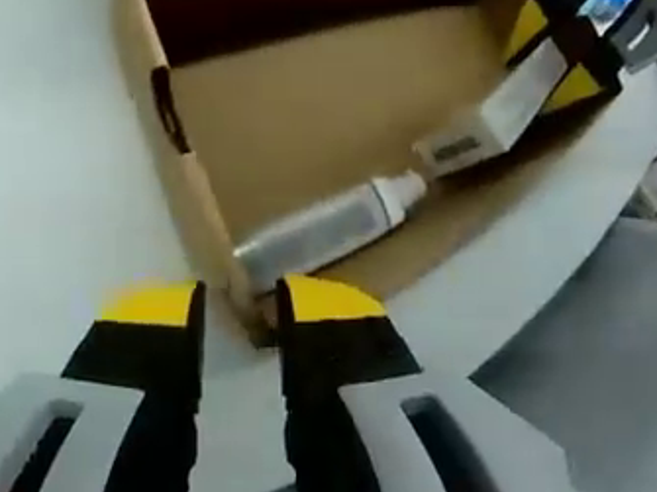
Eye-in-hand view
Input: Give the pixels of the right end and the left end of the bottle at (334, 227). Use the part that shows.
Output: (424, 181) and (240, 268)
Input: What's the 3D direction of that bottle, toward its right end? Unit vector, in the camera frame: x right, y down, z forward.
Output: x=0.82, y=-0.39, z=0.42
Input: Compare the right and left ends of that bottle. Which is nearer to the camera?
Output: Left
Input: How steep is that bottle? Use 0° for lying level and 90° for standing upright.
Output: 1 degree
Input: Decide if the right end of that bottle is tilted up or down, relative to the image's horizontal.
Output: Up
